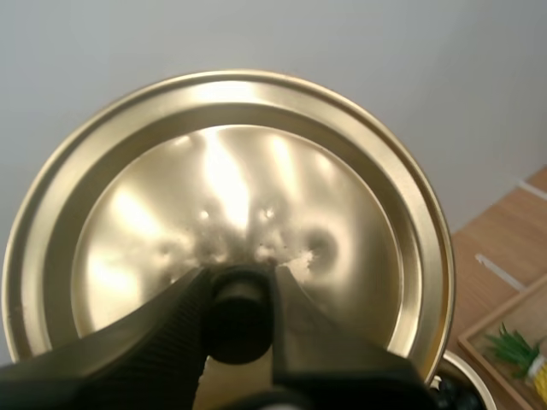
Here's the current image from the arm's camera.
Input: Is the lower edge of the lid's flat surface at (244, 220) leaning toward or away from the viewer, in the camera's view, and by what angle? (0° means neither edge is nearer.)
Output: 5 deg away.
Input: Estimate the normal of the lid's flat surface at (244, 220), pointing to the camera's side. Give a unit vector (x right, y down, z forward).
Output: [0.03, 0.04, -1.00]
